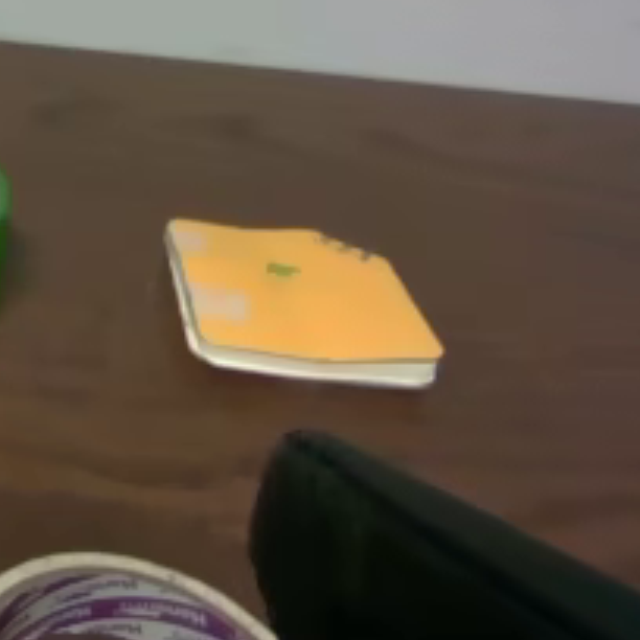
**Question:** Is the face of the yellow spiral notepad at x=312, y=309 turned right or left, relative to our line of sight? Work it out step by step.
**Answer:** Normal (right, down, forward): x=0.22, y=-0.79, z=-0.58
Result: Right.

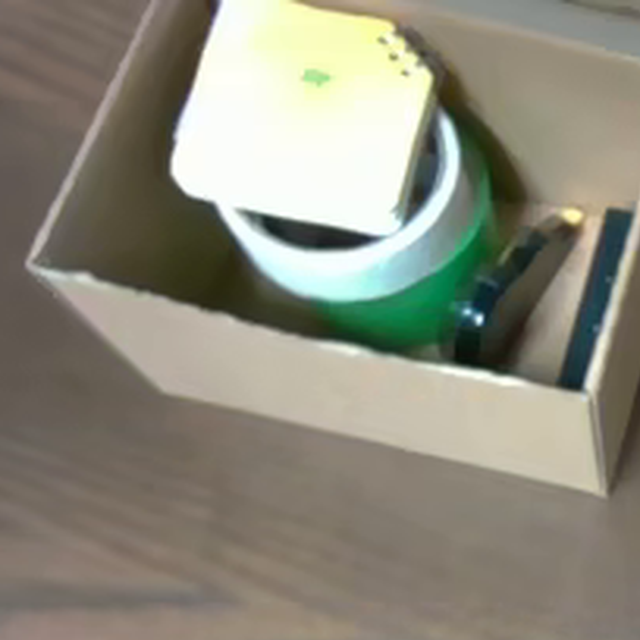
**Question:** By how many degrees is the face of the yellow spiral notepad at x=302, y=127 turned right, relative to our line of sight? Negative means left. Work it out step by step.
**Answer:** Normal (right, down, forward): x=-0.27, y=-0.40, z=-0.88
Result: -18

